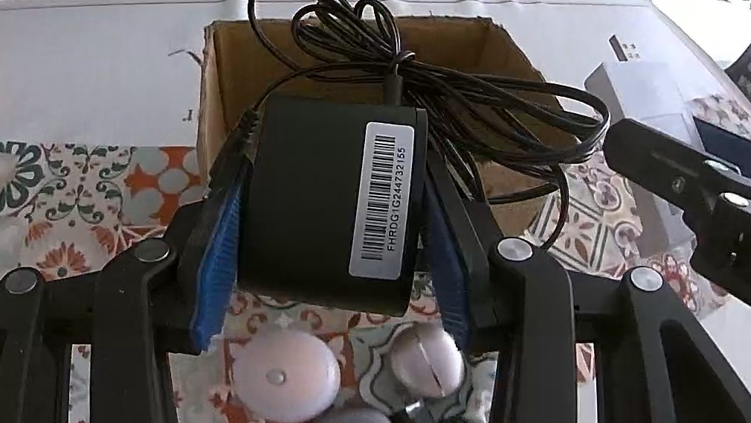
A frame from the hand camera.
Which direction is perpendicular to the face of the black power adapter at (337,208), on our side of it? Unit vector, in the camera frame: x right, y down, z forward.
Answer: [0.06, -0.11, -0.99]
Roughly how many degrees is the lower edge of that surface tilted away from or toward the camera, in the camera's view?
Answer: 7° toward the camera
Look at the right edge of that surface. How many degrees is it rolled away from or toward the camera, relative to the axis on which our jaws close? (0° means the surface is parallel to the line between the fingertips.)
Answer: 3° toward the camera
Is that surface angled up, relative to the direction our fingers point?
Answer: yep
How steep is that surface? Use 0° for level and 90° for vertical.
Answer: 26°
